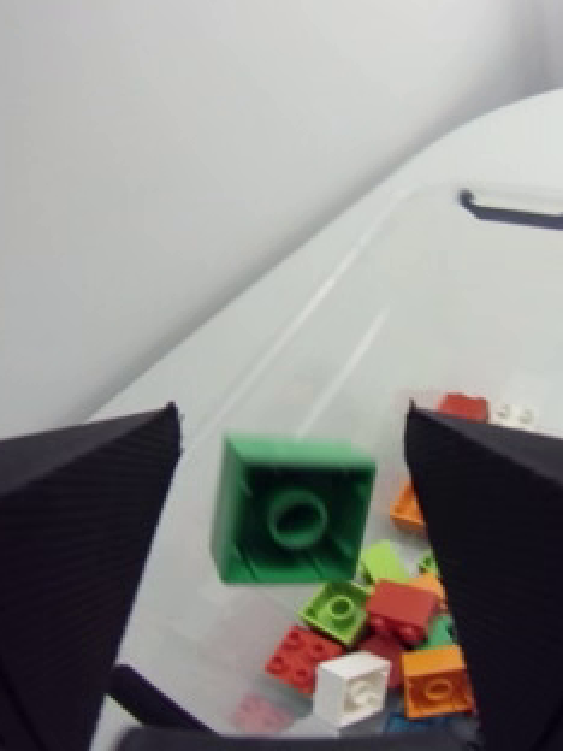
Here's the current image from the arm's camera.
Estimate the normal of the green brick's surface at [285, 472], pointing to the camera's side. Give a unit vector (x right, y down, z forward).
x=0.27, y=0.27, z=-0.93

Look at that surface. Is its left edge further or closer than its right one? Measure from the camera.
Closer

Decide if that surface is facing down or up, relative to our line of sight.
Down

